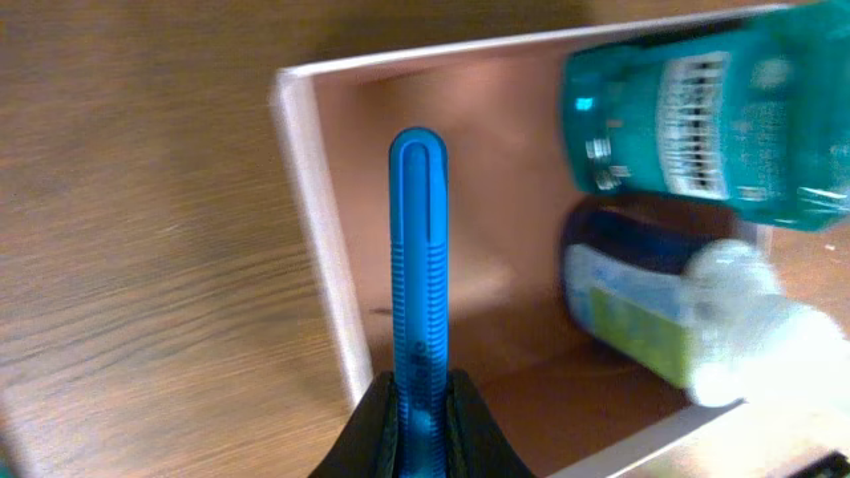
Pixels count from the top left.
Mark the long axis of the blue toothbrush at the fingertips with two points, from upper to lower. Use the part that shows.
421,128 and 420,477
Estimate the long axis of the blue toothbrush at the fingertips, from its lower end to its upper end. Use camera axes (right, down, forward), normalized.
x=0.00, y=-0.99, z=-0.12
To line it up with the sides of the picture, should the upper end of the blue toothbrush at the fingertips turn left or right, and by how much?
0 degrees
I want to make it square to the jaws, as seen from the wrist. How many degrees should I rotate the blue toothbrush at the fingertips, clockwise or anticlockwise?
0 degrees
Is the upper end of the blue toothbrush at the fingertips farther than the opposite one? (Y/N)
N
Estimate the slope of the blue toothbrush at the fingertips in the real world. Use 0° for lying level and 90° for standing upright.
7 degrees
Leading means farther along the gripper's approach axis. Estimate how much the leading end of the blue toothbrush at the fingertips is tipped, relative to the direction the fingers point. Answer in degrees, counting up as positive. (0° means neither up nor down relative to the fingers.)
71
